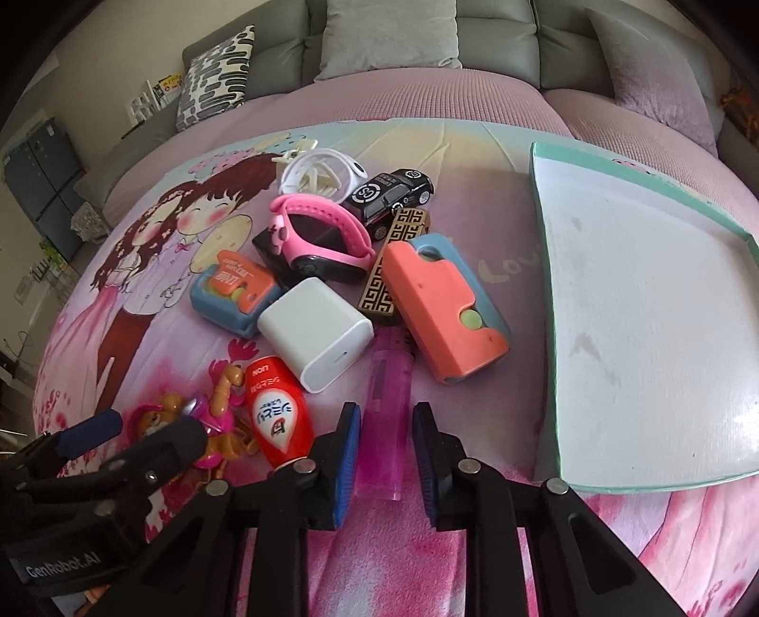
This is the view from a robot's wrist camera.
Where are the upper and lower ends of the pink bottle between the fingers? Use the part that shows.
(395, 326) and (375, 498)
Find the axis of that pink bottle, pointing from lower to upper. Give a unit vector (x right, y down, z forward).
(0.12, -0.80, 0.59)
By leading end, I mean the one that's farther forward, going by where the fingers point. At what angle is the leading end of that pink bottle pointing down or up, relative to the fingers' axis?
up by 44°
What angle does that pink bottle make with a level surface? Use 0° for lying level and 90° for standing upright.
3°
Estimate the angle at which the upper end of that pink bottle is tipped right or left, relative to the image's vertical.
right by 7°
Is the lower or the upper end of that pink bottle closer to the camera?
lower
